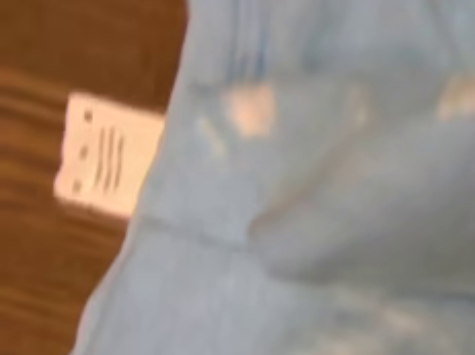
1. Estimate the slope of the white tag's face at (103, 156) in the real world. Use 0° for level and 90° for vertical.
2°
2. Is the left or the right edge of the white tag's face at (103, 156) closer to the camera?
right
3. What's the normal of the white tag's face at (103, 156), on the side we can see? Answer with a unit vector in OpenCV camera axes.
x=-0.56, y=-0.08, z=-0.83
